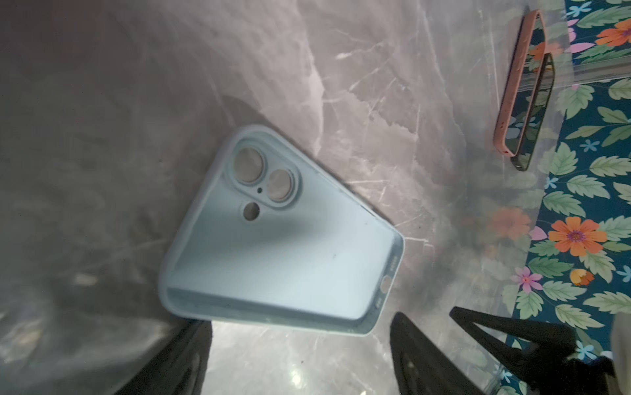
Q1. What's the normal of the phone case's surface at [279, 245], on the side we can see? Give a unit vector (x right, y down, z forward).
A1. (0.62, 0.17, -0.77)

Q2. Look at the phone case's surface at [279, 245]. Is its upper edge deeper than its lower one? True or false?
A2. False.

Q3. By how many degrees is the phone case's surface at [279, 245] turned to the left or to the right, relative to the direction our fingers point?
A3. To the right by 35°.

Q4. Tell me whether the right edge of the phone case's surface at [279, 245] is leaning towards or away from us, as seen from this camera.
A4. Away from us.

